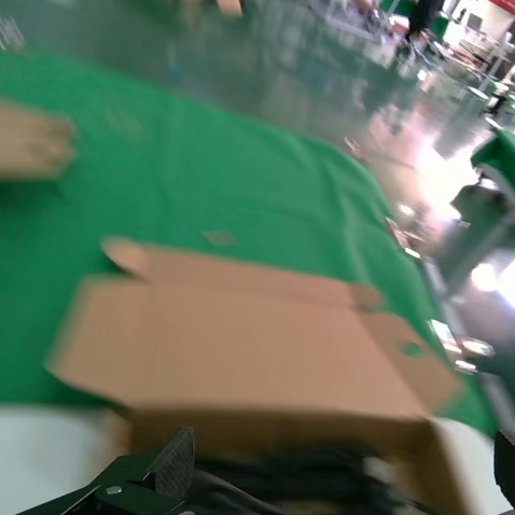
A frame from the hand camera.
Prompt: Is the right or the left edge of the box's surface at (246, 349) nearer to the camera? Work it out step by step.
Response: Normal (right, down, forward): (0.25, -0.89, -0.38)
Result: Left

